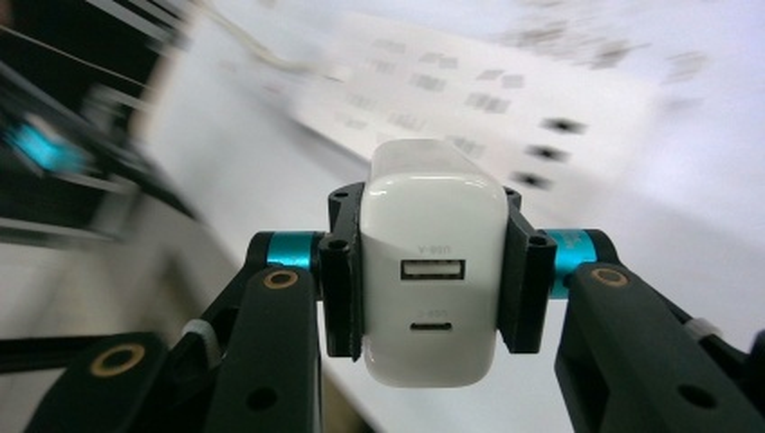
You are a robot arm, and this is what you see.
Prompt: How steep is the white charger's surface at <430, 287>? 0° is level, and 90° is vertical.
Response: 46 degrees

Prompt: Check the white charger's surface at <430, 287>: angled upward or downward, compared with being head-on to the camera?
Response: downward

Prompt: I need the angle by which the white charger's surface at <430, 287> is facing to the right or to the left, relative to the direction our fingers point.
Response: 0 degrees

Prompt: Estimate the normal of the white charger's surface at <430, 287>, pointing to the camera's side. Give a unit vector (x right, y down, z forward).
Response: (0.00, 0.29, -0.96)

